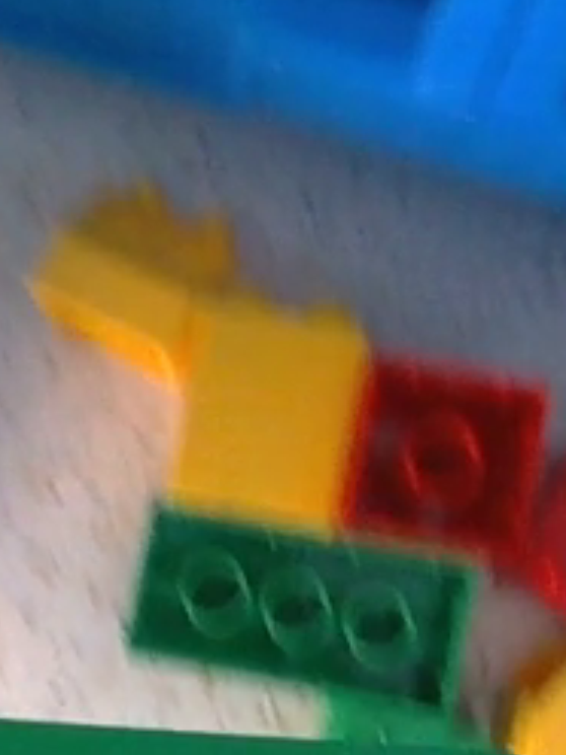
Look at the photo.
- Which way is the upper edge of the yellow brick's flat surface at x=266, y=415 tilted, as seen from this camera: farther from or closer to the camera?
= Farther
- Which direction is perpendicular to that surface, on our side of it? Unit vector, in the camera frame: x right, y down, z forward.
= x=0.01, y=-0.17, z=-0.98
